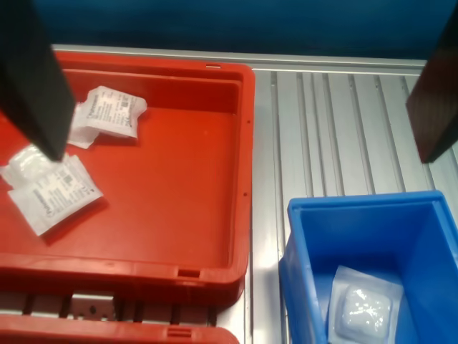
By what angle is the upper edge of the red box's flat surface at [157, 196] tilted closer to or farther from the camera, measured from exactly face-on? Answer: 29 degrees farther from the camera
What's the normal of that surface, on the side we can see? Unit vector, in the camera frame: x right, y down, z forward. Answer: (0.05, -0.54, -0.84)
